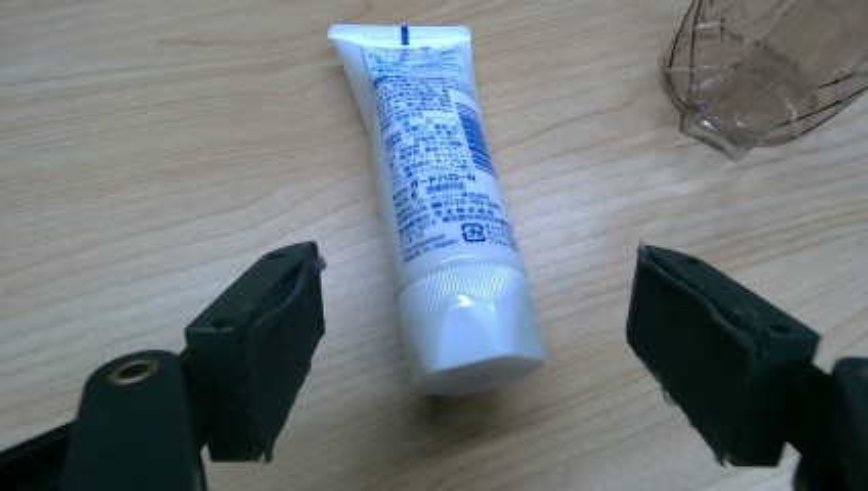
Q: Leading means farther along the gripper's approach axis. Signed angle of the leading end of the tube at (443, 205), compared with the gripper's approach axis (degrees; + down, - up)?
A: -40
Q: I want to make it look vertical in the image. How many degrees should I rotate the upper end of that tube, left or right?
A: turn it right by 13°
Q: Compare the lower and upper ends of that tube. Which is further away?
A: the upper end
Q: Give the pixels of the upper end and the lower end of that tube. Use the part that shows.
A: (396, 7) and (488, 390)
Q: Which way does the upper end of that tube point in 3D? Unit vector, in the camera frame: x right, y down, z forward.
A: [-0.18, -0.84, 0.51]
